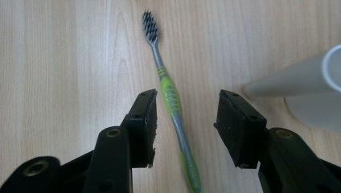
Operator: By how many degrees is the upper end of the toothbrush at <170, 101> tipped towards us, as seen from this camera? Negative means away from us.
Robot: -6
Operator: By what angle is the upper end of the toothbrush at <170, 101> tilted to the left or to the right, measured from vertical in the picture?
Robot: 16° left
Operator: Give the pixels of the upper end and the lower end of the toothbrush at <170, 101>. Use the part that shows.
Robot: <144, 11> and <197, 192>
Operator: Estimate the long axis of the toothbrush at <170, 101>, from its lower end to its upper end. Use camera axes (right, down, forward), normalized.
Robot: (-0.28, -0.95, 0.11)
